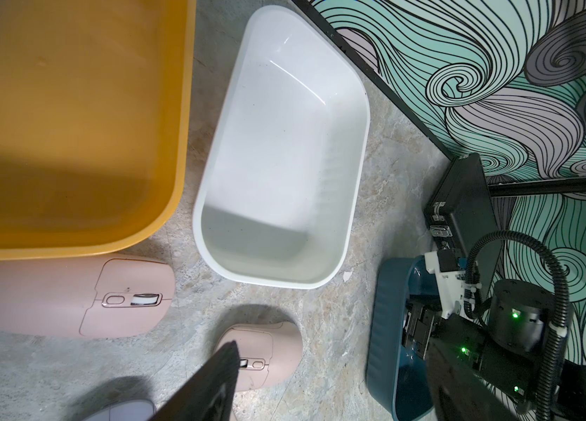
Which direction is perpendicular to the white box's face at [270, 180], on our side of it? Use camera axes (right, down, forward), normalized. (0.50, -0.01, -0.87)
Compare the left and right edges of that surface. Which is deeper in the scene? Right.
